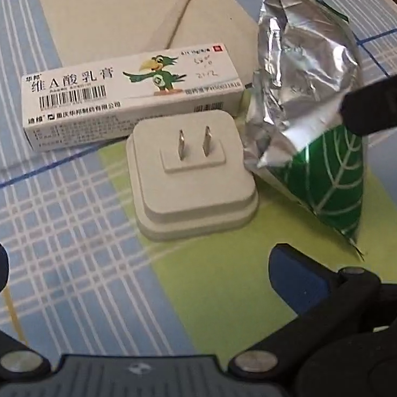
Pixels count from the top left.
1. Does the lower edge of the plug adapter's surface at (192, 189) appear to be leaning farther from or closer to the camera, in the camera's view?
Closer.
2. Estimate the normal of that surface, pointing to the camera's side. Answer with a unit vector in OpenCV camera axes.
(0.08, -0.39, -0.92)
